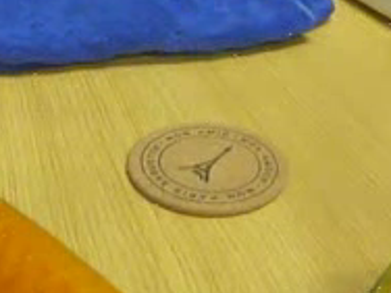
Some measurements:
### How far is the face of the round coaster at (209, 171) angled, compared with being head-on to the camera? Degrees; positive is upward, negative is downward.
52

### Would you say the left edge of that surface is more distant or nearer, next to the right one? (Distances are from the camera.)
nearer

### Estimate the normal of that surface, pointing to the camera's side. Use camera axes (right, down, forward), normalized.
(0.13, -0.80, -0.58)

